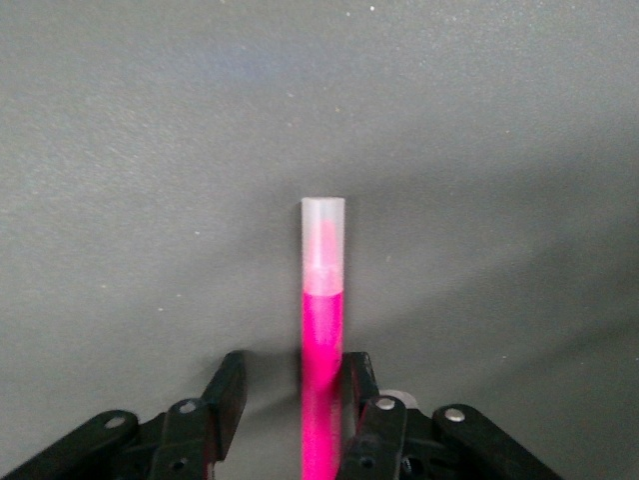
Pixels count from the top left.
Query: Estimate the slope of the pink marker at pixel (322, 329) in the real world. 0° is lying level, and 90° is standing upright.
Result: 1 degree.
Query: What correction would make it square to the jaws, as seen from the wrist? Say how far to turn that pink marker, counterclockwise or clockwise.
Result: Turn it counterclockwise by 2 degrees.
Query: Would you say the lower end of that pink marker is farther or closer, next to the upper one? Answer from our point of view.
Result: Farther.
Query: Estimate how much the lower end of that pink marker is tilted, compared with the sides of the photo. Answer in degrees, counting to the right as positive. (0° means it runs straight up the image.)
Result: -1
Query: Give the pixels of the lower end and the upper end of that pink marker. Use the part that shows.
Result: (319, 479) and (325, 198)
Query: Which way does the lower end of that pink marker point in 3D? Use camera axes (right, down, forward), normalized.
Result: (-0.02, 0.99, 0.14)
